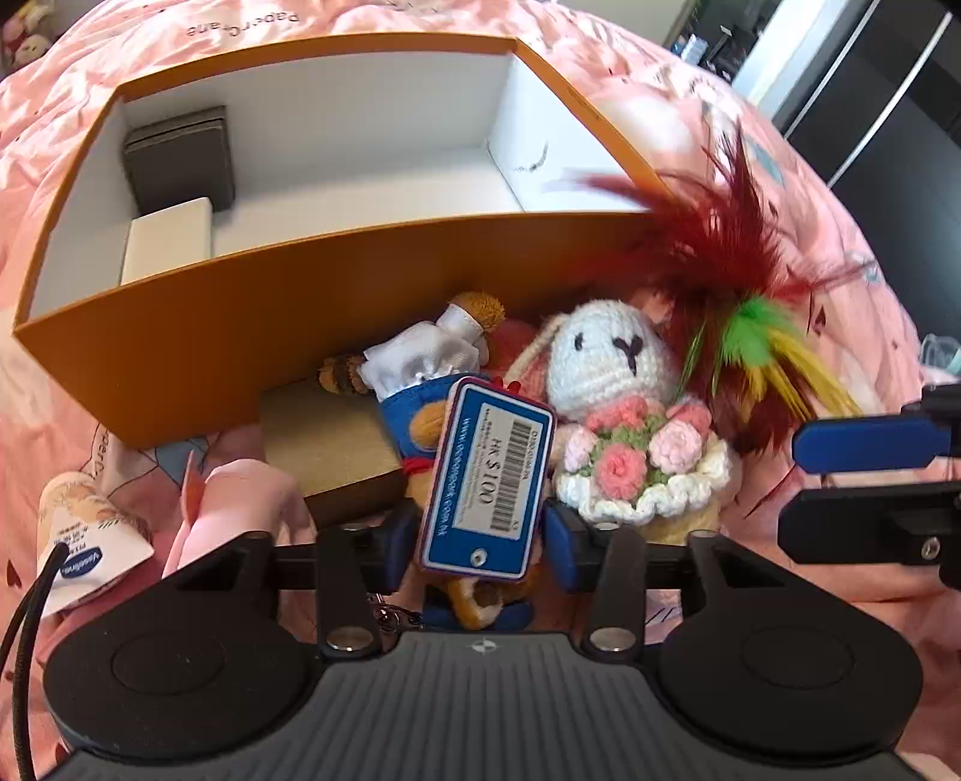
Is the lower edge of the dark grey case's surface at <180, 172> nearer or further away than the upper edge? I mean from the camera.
further away
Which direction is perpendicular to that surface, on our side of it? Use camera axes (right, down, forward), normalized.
[0.38, 0.83, -0.40]
